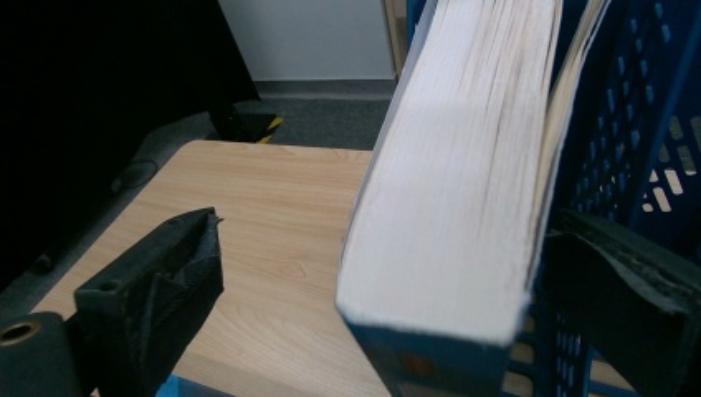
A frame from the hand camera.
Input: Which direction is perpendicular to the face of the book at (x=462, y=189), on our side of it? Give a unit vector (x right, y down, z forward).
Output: (-0.22, -0.64, -0.74)
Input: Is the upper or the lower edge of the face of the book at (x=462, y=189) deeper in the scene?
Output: Upper.
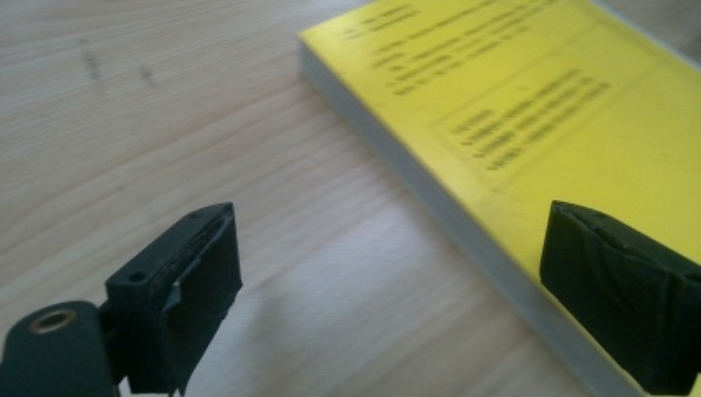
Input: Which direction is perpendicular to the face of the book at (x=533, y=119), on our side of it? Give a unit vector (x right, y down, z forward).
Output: (0.05, -0.44, -0.89)
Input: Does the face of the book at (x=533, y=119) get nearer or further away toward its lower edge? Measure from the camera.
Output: Nearer.
